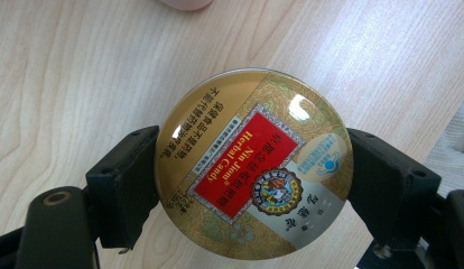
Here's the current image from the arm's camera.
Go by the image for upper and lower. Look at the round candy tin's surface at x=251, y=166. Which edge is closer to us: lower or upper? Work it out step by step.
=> Normal (right, down, forward): (-0.01, 0.18, -0.98)
Result: upper
